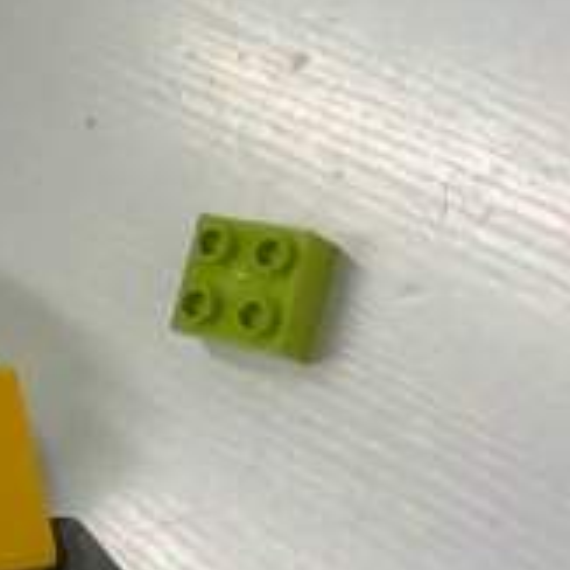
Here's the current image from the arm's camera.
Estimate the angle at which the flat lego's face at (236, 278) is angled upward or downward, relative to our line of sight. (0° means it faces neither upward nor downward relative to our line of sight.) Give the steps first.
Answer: Normal (right, down, forward): x=-0.35, y=-0.16, z=-0.92
Result: 10 degrees up
